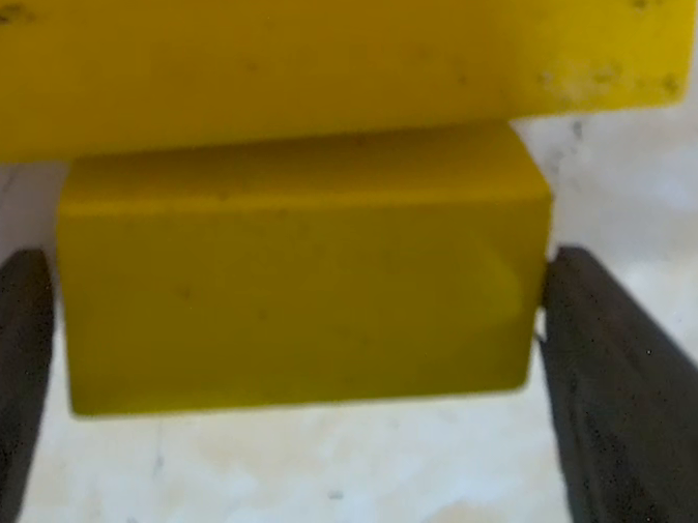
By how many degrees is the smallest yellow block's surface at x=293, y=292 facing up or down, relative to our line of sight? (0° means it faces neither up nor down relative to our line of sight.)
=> Down by 42 degrees
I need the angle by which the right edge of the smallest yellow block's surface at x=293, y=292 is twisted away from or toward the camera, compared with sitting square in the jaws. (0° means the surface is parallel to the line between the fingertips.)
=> Away by 4 degrees
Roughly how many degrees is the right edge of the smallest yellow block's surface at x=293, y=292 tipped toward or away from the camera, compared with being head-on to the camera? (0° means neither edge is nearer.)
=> Away by 6 degrees
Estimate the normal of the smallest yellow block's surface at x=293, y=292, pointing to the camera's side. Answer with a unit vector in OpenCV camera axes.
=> x=0.14, y=0.64, z=-0.75
